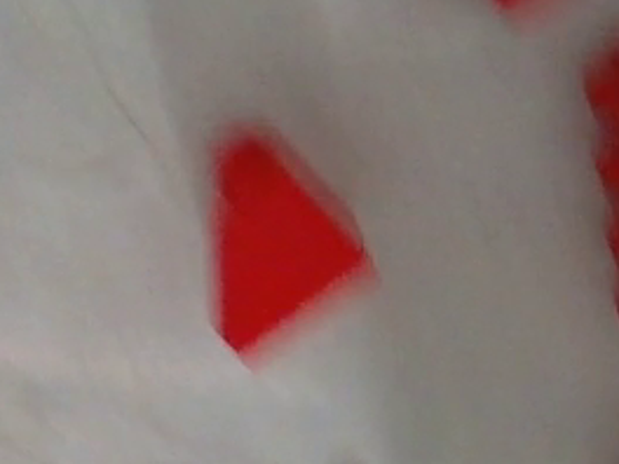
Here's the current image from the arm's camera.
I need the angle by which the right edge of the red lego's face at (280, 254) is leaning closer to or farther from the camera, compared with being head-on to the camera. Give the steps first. Normal (right, down, forward): (0.08, 0.32, -0.95)
Result: 3° farther
